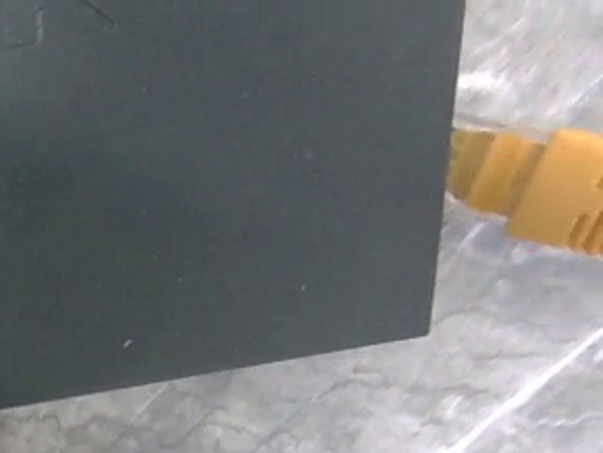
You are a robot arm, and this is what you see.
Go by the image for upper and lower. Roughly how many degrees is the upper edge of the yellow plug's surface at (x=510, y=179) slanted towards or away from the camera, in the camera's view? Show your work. Normal (right, down, forward): (-0.47, 0.13, -0.87)
Result: Towards by 6°
